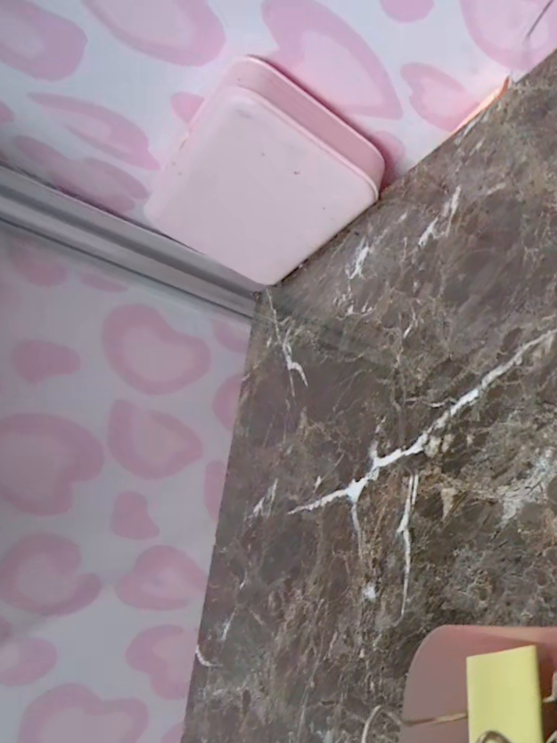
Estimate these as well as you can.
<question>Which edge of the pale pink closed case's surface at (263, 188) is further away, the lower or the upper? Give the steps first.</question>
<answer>Normal (right, down, forward): x=-0.25, y=0.90, z=-0.34
Result: Lower</answer>
